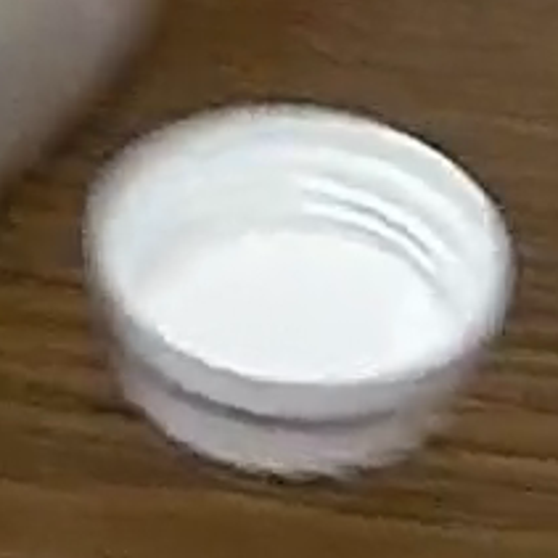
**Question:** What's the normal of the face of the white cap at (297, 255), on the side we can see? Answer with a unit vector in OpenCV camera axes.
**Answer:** (0.06, -0.68, -0.73)

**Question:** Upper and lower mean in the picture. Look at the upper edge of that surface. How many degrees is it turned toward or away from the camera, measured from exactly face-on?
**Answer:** away from the camera by 43 deg

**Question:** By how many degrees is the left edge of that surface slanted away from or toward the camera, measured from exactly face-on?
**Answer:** toward the camera by 5 deg

